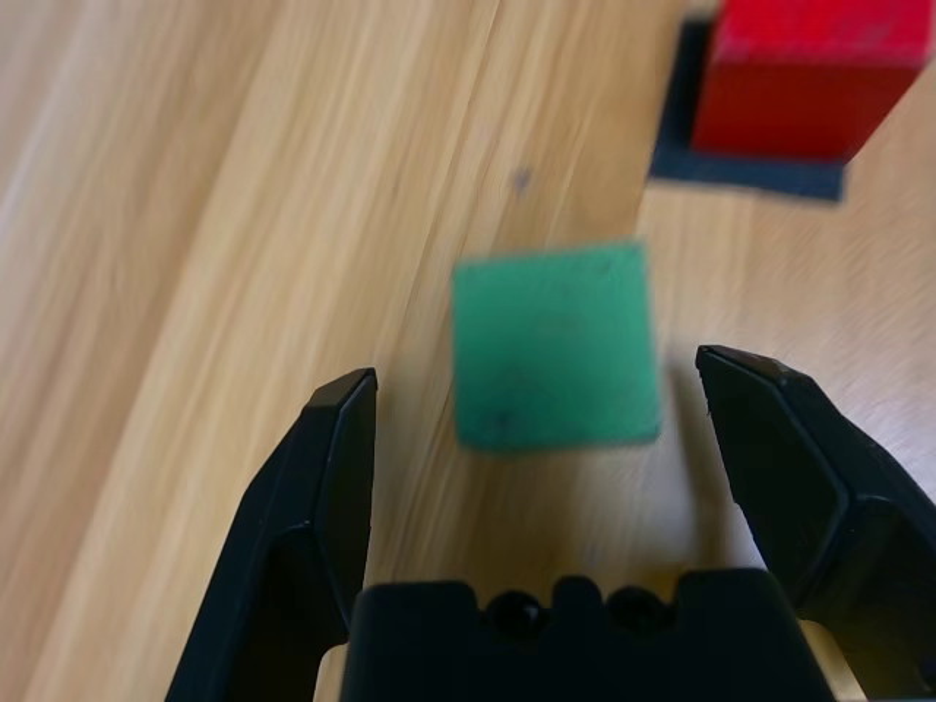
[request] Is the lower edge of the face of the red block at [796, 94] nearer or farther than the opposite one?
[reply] Farther
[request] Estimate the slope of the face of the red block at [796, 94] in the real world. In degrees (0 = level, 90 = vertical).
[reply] 88°
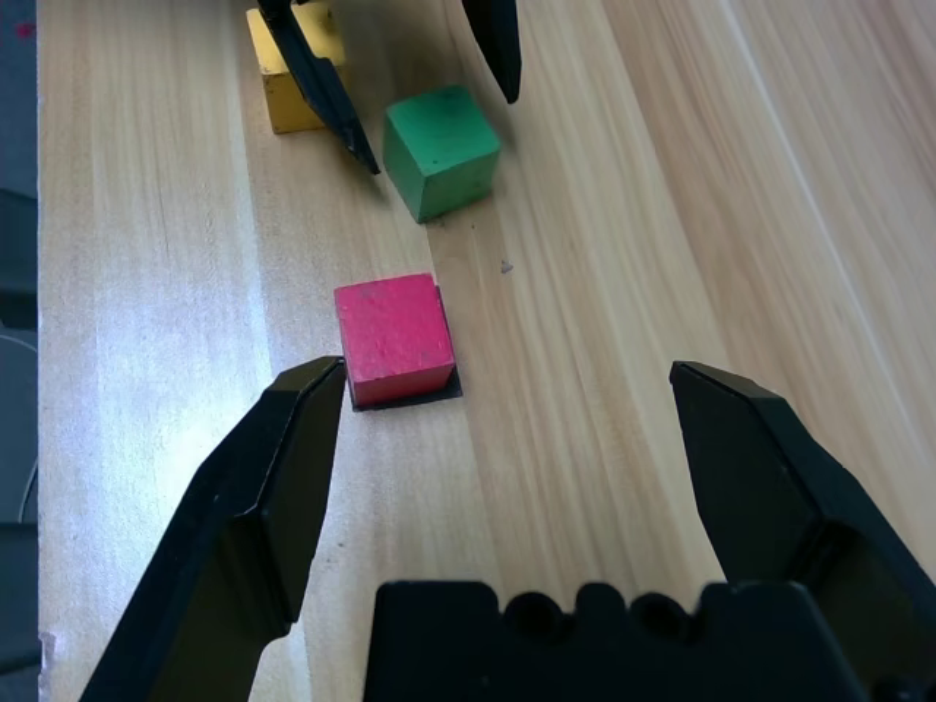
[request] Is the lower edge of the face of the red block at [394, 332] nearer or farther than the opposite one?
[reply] Nearer
